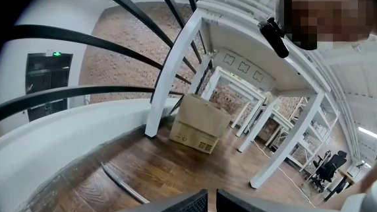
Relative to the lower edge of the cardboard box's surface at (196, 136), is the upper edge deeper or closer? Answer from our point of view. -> closer
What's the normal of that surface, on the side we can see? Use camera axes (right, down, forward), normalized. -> [-0.15, 0.24, -0.96]
